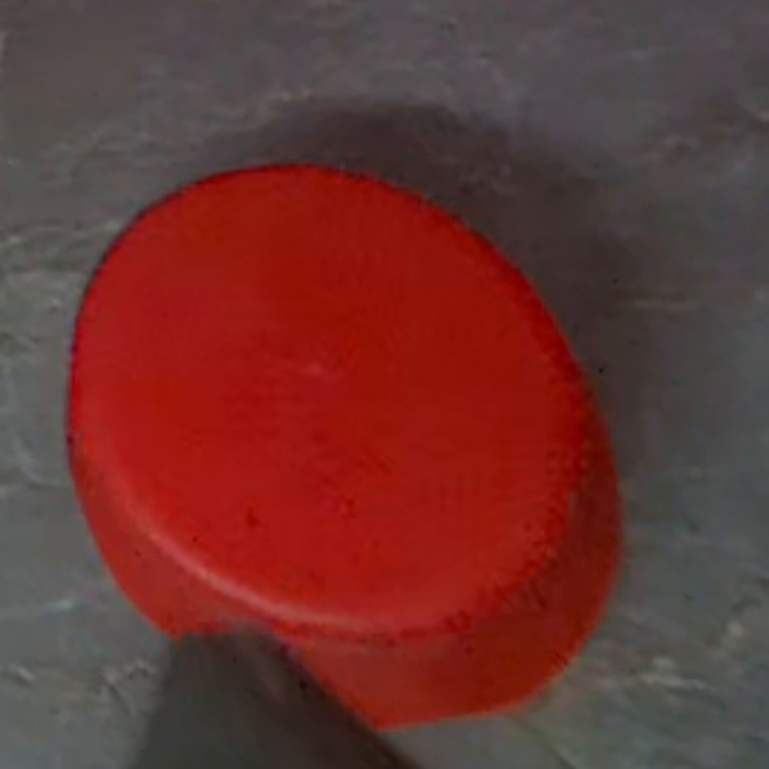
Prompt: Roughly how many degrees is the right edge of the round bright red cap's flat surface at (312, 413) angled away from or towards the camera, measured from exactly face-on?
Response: Towards by 2°.

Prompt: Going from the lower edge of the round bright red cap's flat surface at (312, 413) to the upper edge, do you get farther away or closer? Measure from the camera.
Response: Farther away.

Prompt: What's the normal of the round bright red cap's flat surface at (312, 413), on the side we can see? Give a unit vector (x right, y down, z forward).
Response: (-0.01, -0.30, -0.96)

